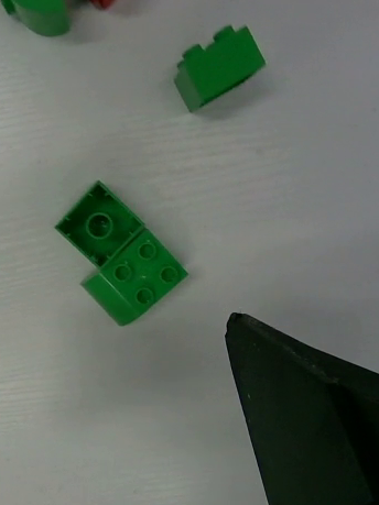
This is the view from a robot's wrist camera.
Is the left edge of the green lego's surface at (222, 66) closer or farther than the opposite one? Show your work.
Normal (right, down, forward): x=0.14, y=0.15, z=-0.98
Result: closer
